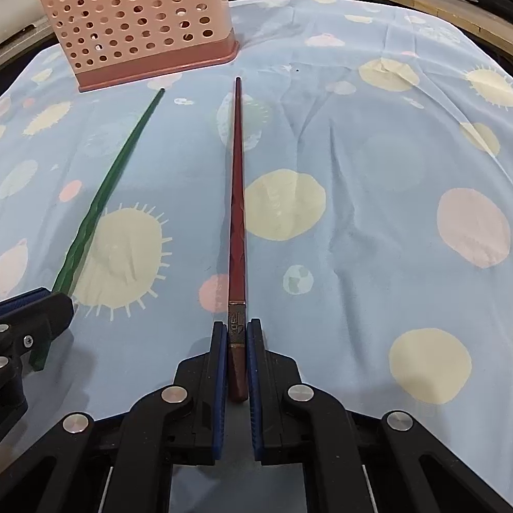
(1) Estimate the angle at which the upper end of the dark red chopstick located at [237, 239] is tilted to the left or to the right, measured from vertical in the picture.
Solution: 0 degrees.
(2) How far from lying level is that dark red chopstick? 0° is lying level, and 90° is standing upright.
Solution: 2 degrees.
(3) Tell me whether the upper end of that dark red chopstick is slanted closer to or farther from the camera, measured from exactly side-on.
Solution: Farther.
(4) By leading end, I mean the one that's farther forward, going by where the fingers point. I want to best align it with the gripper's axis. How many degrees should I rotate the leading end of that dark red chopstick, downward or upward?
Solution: Turn it 41 degrees down.
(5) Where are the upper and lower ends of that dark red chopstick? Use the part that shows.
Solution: [237, 77] and [237, 402]
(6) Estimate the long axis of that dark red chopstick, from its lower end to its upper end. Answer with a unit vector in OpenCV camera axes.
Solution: [-0.03, -0.83, 0.56]
